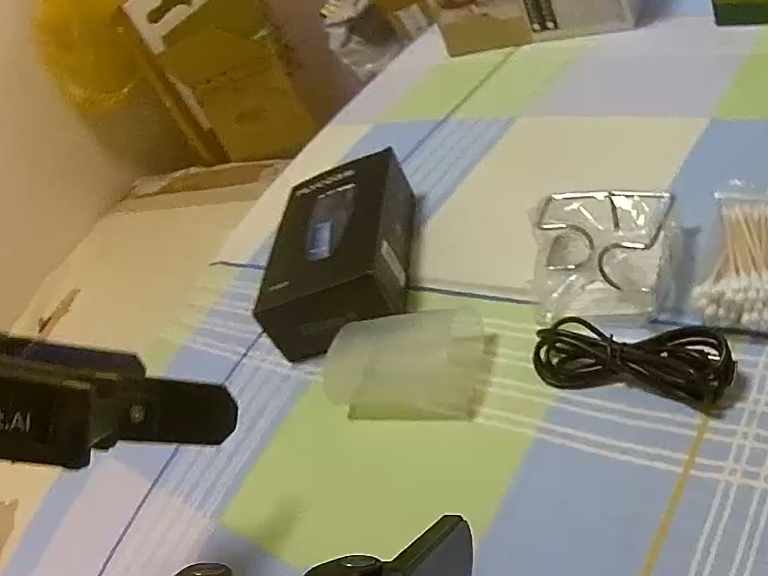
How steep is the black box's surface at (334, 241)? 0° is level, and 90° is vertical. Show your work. Normal (right, down, forward): (-0.44, -0.68, -0.59)
Up: (-0.44, -0.69, -0.57)
Result: 2°.
